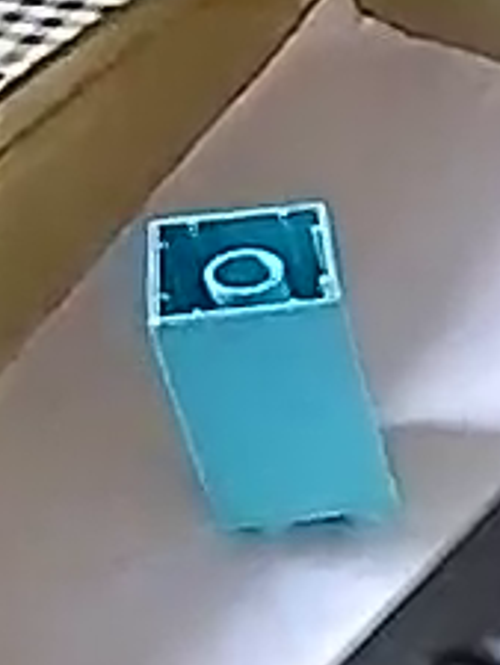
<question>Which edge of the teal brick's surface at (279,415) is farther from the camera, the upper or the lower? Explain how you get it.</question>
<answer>Normal (right, down, forward): [-0.01, 0.52, -0.85]
Result: Lower</answer>
